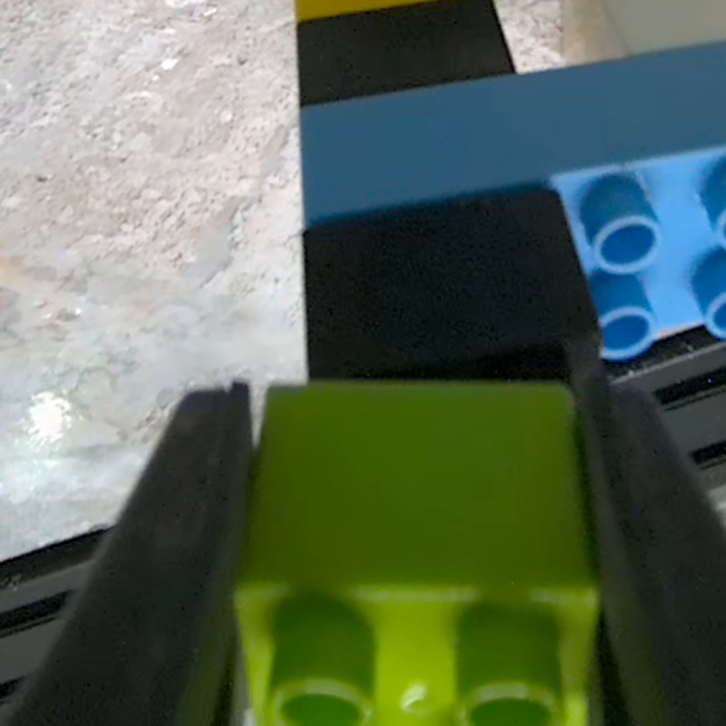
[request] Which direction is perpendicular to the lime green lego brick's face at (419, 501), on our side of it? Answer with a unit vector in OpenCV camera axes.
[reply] (-0.07, -0.57, -0.82)
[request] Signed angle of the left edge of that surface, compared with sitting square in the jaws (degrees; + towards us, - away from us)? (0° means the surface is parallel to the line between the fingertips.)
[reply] -2
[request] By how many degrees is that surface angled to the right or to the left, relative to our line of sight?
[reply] to the left by 2°
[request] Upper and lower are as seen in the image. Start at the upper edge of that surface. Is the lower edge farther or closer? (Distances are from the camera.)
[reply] closer
